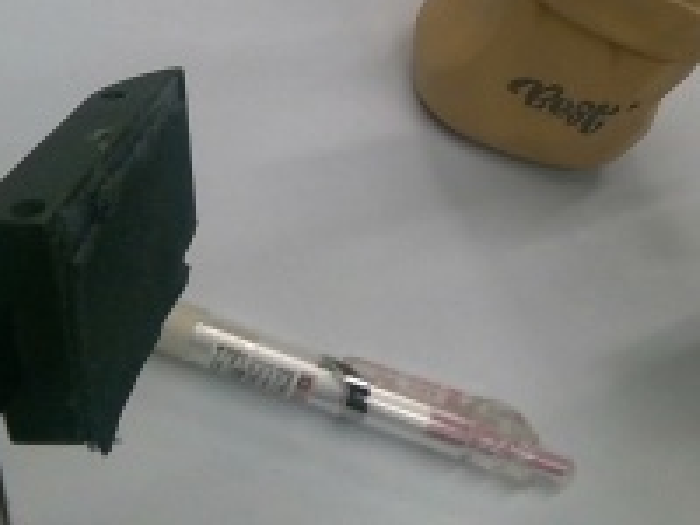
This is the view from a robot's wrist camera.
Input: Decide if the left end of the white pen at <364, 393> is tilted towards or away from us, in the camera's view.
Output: Towards us
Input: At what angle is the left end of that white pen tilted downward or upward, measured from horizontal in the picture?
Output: 19° upward
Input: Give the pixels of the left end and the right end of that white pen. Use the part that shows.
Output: <163, 326> and <574, 463>
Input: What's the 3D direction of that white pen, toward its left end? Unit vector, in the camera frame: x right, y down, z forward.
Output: x=-0.92, y=-0.34, z=-0.20
